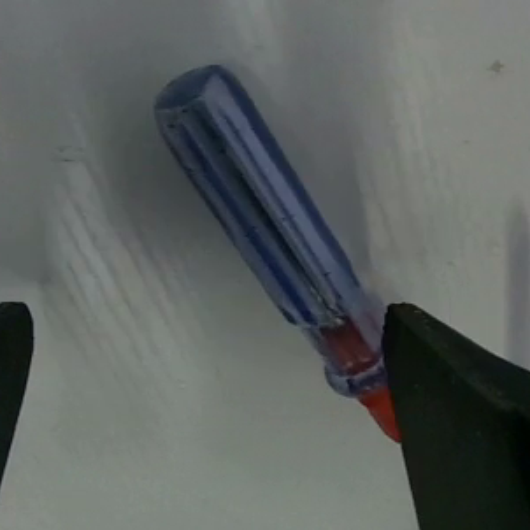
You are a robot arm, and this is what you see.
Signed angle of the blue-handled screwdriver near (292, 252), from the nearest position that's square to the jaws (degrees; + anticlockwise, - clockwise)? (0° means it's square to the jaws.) 32
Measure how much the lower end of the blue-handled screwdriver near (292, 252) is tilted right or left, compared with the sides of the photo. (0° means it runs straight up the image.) right by 32 deg
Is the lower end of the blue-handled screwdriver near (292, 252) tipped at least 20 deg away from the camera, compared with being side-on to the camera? yes
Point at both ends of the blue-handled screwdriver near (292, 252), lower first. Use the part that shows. (406, 437) and (182, 74)
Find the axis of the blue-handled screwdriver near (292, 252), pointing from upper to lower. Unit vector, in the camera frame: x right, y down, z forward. [0.48, 0.75, 0.45]
